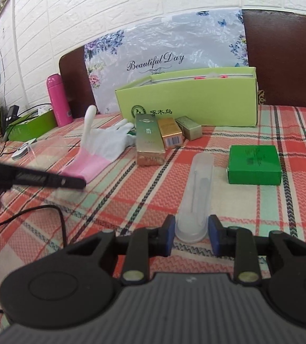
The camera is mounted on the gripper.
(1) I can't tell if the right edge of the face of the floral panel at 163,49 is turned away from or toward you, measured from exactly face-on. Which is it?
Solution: Toward.
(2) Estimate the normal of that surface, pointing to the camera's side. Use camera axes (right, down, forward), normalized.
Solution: x=-0.42, y=0.55, z=-0.72
